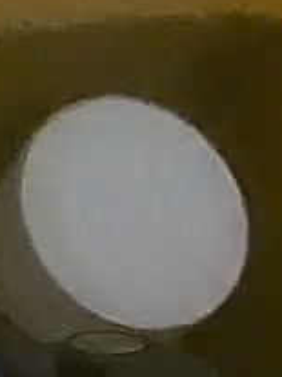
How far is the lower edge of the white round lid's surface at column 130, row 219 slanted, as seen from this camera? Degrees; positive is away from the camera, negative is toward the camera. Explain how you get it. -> Normal (right, down, forward): [0.43, -0.43, -0.79]
Result: -27
